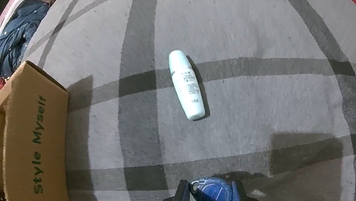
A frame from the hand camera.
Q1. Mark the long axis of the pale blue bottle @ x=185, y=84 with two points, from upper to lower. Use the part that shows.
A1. x=174, y=50 and x=197, y=119

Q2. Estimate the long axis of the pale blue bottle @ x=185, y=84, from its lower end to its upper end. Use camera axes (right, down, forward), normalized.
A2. x=-0.29, y=-0.88, z=0.38

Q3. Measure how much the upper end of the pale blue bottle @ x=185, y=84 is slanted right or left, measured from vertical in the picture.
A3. left by 19°

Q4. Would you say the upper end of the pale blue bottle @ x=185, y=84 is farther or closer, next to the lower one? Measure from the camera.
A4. farther

